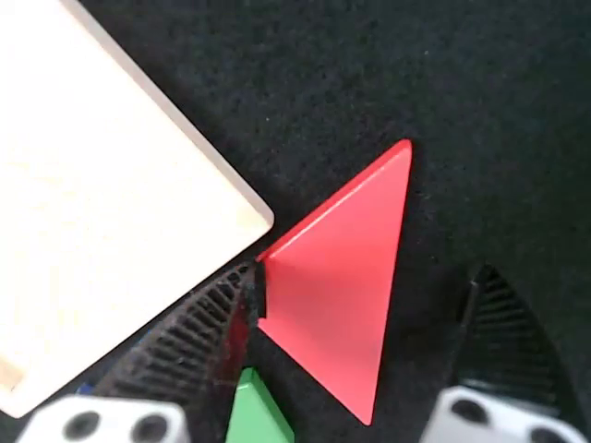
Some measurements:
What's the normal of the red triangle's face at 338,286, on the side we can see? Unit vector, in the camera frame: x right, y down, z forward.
[0.00, 0.43, -0.90]
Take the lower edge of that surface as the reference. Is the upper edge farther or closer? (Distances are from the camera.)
Closer.
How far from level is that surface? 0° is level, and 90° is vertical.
1 degree.
